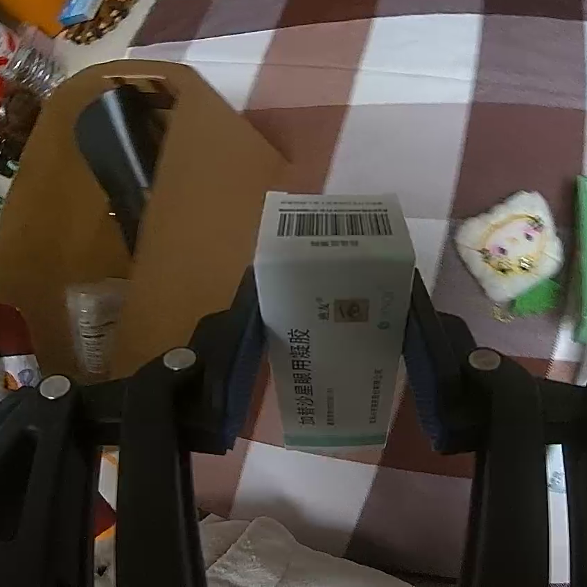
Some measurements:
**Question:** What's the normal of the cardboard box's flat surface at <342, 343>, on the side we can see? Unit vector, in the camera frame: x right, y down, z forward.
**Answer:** x=-0.05, y=0.66, z=-0.75

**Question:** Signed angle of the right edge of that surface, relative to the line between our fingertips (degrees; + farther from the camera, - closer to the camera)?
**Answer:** 1

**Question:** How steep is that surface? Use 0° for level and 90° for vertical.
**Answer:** 48 degrees

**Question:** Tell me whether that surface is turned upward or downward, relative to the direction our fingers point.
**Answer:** downward

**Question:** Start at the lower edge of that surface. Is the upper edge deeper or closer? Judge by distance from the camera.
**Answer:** closer

